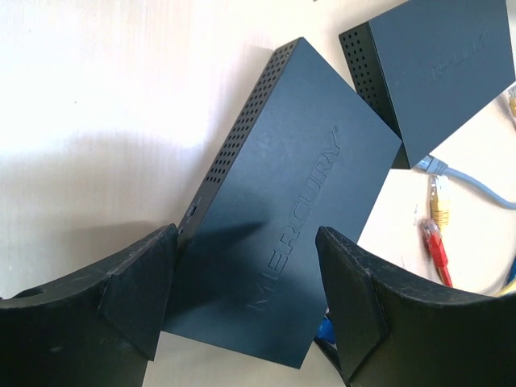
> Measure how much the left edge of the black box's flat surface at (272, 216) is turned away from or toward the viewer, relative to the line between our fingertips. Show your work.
Normal (right, down, forward): [0.50, 0.10, -0.86]
Line between the fingertips: [1.00, -0.01, -0.01]
Result: toward by 30 deg
